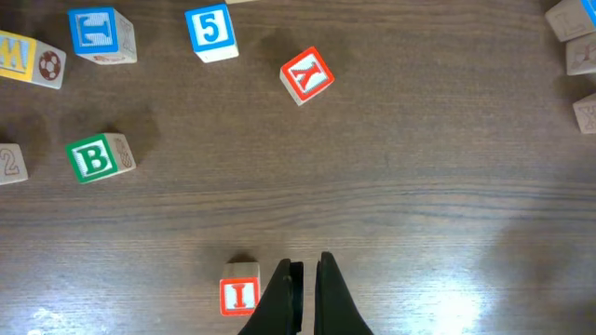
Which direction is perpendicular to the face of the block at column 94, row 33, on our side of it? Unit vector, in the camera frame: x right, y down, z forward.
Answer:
(0.08, 0.12, -0.99)
